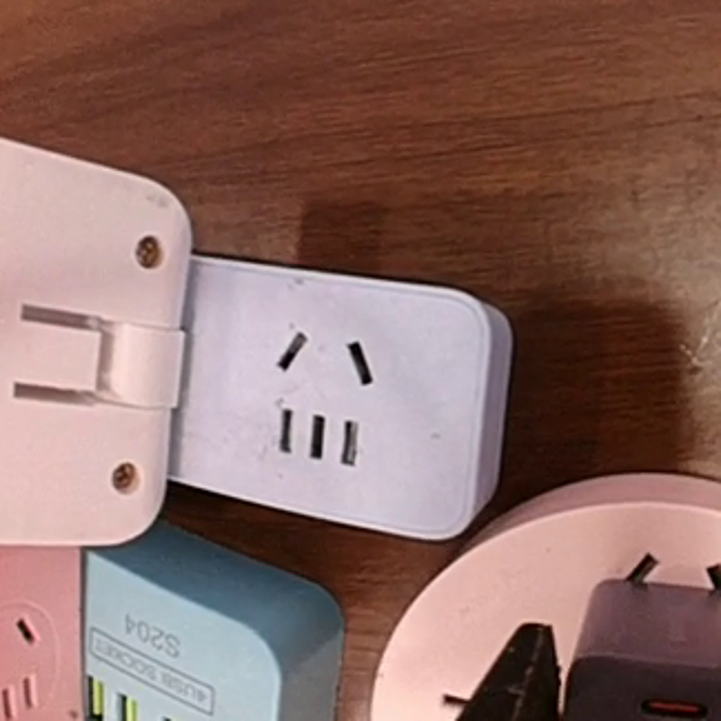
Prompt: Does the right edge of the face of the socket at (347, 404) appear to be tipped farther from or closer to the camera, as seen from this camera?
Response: closer

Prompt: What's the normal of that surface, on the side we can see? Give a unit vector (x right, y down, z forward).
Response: [-0.37, 0.01, -0.93]

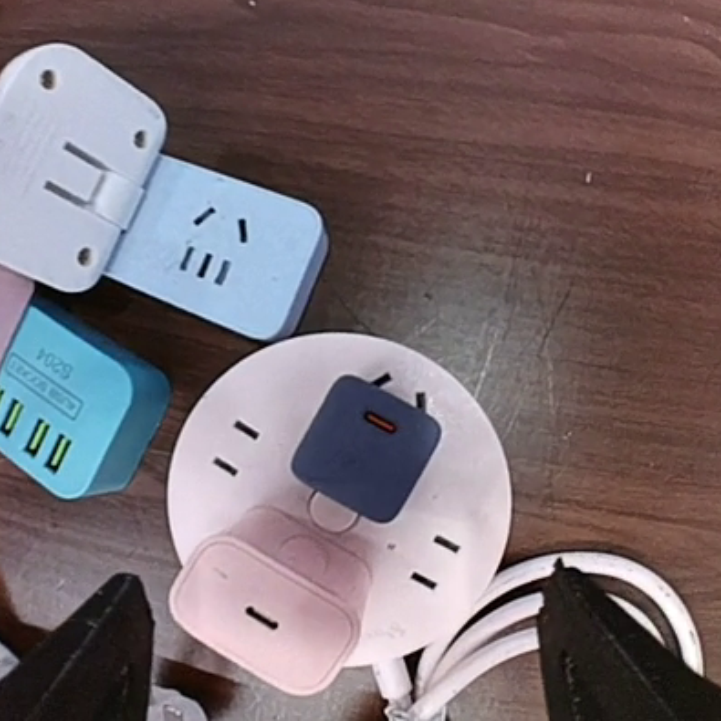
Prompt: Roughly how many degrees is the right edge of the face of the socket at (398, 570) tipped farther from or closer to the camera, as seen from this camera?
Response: 0 degrees

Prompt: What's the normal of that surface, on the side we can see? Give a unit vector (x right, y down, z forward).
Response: [-0.07, -0.06, -1.00]

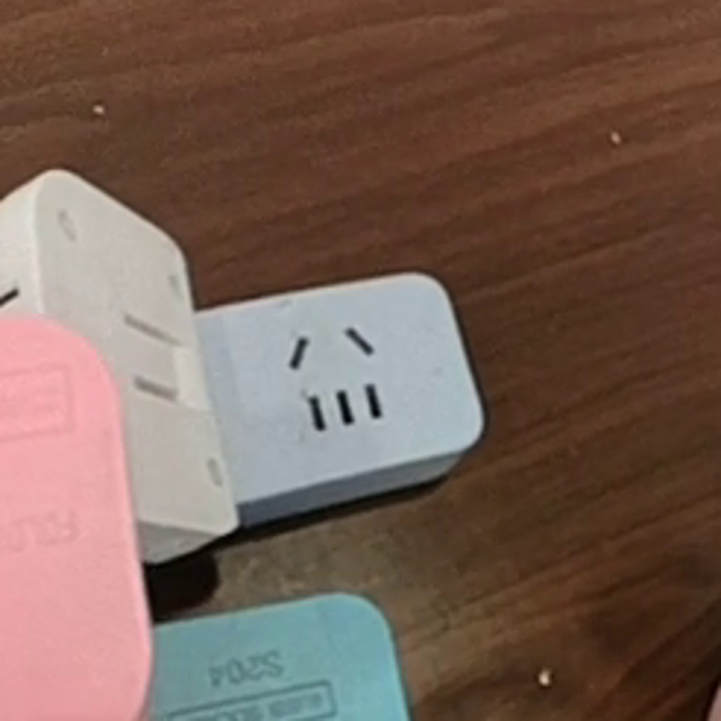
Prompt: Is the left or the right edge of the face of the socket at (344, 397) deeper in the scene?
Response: right

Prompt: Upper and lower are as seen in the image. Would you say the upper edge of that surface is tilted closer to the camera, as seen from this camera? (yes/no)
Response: no

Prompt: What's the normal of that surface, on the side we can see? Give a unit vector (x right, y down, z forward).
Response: [0.17, -0.41, -0.90]

